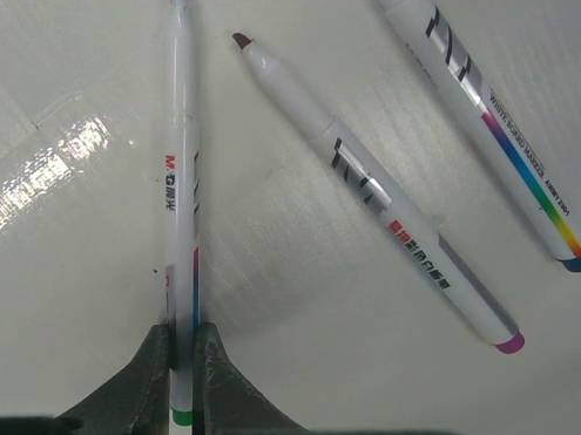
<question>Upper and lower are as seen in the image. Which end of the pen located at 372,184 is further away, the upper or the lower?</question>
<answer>the lower end</answer>
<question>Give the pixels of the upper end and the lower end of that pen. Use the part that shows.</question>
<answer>237,32 and 517,351</answer>
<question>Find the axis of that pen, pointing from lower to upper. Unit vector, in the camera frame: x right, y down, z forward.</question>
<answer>[-0.66, -0.68, -0.33]</answer>
